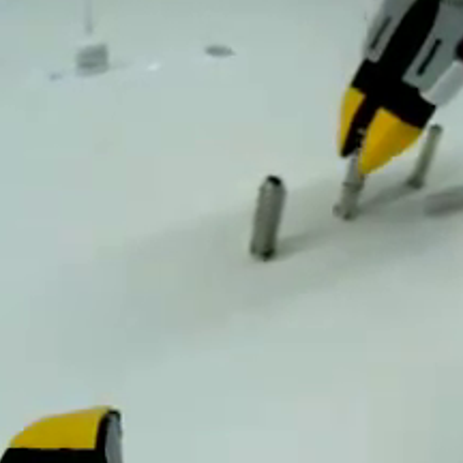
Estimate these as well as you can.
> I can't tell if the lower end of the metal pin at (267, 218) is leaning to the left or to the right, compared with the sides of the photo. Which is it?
left
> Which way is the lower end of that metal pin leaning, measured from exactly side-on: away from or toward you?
away
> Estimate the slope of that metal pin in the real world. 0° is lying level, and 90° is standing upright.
89°
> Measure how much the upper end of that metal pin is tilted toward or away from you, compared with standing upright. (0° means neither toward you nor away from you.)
away by 1°
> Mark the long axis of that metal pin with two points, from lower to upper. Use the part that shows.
(260, 259) and (274, 176)
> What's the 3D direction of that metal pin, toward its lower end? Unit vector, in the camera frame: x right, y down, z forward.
(-0.08, 0.74, 0.66)
